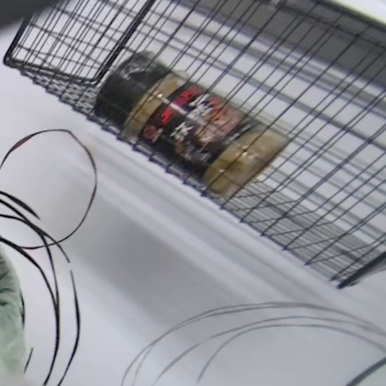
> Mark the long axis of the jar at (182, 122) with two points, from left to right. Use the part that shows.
(109, 75) and (261, 172)
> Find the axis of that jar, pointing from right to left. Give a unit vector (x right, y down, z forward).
[-0.72, -0.65, 0.25]
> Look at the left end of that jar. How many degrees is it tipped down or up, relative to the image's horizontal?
up by 32 degrees
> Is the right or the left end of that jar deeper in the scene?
the left end
